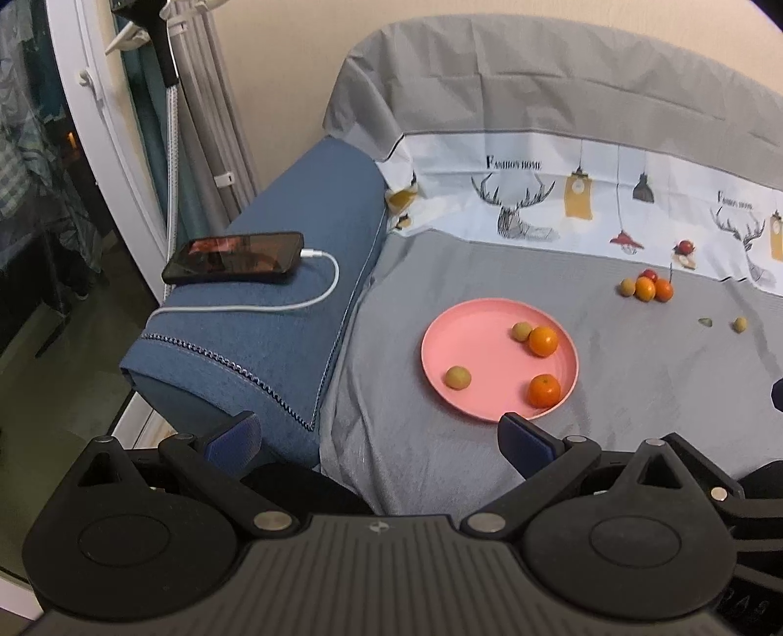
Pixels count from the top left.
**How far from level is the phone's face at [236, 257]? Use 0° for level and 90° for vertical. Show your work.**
Normal (right, down, forward): (0.01, -0.67, -0.74)
Up: (-0.08, -0.71, -0.70)
Result: 6°

